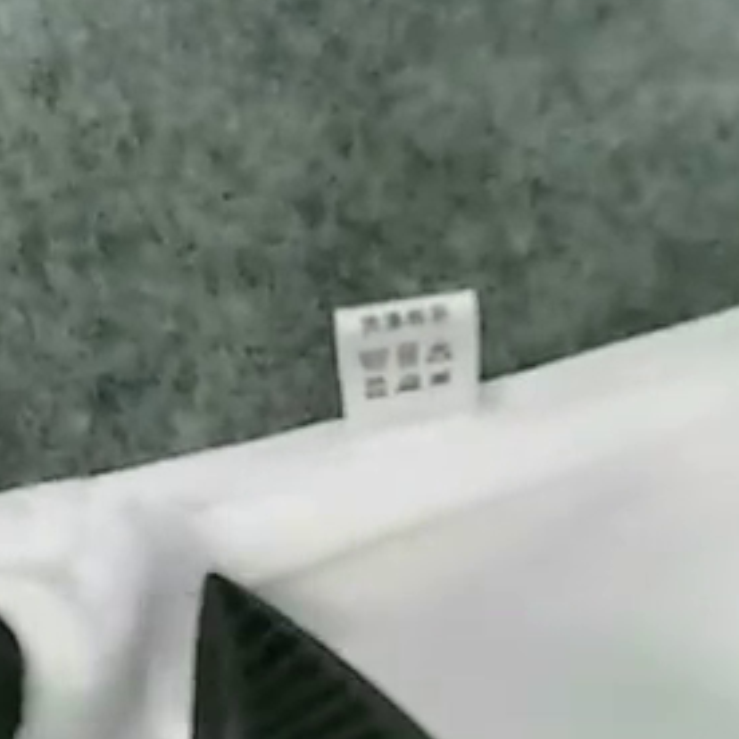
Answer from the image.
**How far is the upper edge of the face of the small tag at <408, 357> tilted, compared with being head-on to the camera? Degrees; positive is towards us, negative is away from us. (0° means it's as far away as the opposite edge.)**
3

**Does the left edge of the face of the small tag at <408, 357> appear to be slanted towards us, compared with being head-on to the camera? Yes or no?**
yes

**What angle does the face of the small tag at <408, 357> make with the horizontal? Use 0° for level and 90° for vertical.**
1°

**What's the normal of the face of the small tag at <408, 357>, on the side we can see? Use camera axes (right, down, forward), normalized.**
x=0.12, y=0.05, z=-0.99

